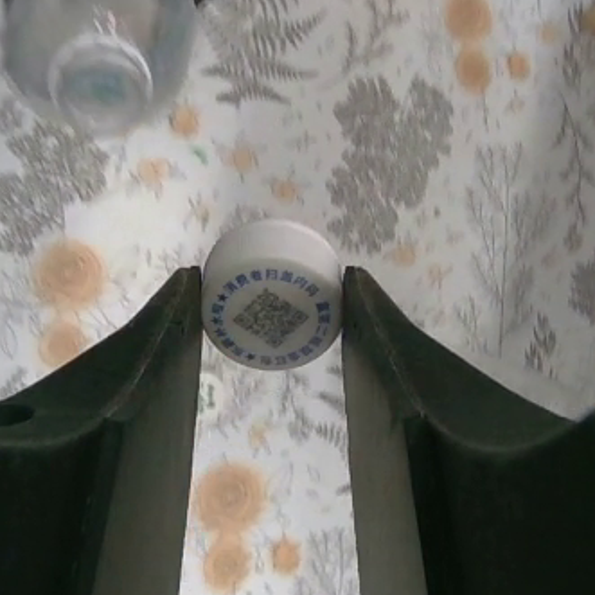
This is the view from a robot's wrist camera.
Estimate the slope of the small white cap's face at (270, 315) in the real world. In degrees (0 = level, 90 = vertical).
35 degrees
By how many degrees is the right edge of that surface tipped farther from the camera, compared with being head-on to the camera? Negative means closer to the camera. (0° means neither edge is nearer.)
1
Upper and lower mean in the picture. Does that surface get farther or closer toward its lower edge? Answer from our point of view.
farther
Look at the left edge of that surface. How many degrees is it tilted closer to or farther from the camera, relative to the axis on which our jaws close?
closer to the camera by 2 degrees
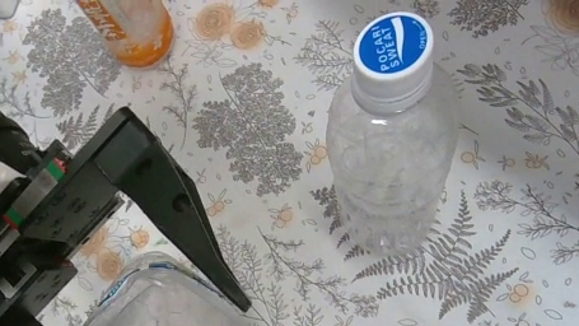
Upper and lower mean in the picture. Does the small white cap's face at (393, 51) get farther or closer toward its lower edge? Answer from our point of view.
closer
